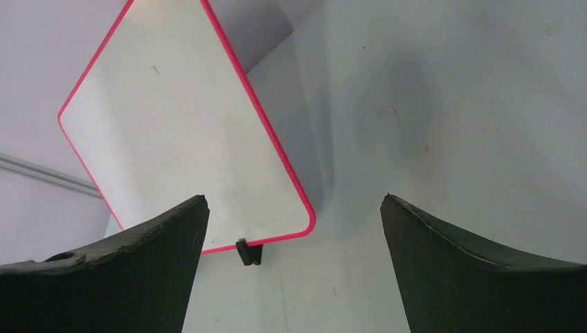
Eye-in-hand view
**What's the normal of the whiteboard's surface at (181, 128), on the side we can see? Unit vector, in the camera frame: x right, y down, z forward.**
[-0.51, 0.39, -0.77]

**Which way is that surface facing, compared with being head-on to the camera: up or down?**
Down

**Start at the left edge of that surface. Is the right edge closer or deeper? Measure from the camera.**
Closer

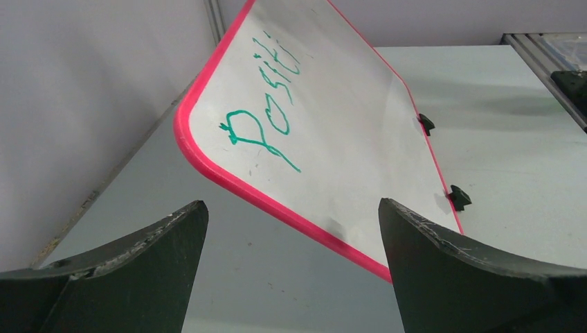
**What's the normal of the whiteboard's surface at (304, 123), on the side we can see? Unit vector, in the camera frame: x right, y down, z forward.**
[0.66, -0.50, -0.56]

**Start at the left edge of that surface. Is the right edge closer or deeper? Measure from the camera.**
Deeper

